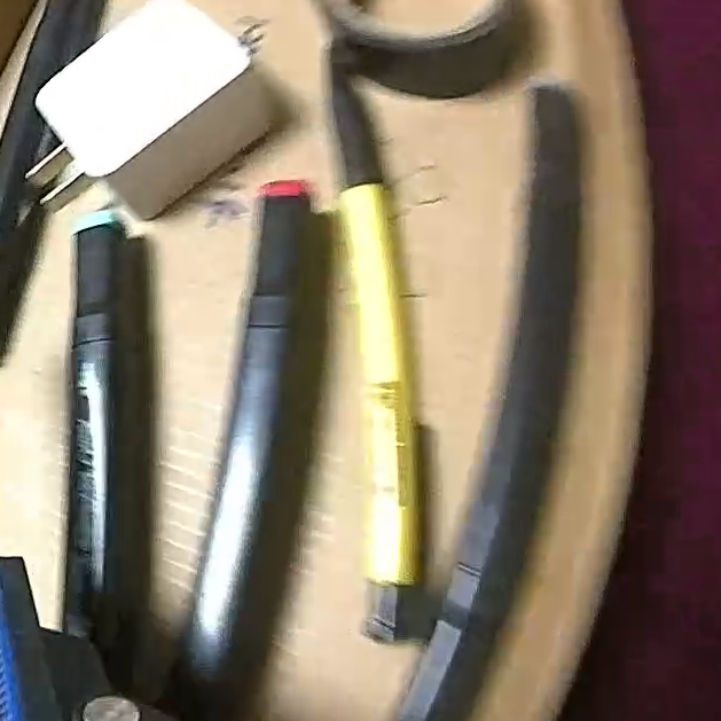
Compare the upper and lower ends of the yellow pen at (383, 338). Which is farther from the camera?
Upper.
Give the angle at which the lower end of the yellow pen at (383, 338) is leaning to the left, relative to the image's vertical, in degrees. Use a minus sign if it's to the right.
-6
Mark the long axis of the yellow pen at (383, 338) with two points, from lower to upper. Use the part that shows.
(385, 640) and (328, 41)
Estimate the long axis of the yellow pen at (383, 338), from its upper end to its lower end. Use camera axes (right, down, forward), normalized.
(0.07, 0.94, -0.35)
